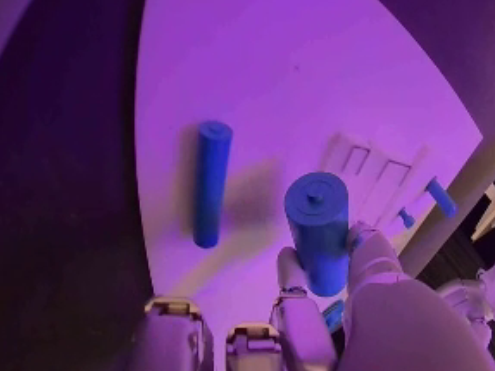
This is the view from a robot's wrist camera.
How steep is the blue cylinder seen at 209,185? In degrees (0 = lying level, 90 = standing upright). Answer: 1 degree
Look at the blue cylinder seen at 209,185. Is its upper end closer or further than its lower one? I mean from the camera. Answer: closer
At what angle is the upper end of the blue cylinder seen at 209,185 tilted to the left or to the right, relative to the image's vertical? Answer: 6 degrees right
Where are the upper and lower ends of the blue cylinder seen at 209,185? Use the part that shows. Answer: 217,121 and 205,247
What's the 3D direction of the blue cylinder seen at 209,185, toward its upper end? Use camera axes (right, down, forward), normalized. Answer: [0.19, -0.83, -0.53]
